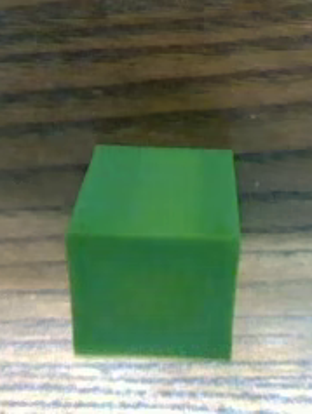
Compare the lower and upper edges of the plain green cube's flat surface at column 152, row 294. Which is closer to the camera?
upper
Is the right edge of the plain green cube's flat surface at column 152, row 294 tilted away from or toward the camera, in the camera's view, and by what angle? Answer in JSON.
{"direction": "toward", "degrees": 7}
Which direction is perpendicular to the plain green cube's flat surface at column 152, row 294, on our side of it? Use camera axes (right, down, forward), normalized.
x=-0.09, y=0.50, z=-0.86
